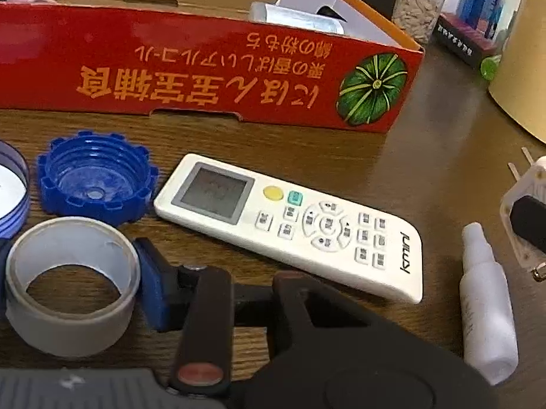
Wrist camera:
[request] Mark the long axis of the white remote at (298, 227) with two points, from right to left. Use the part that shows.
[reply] (430, 273) and (163, 178)
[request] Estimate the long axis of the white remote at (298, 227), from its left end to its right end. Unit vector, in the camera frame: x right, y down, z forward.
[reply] [0.94, 0.33, -0.04]
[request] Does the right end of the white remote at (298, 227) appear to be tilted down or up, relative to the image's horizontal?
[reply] Down
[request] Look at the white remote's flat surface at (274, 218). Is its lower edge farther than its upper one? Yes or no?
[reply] No
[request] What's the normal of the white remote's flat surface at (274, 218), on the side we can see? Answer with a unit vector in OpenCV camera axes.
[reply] [0.22, -0.73, -0.64]
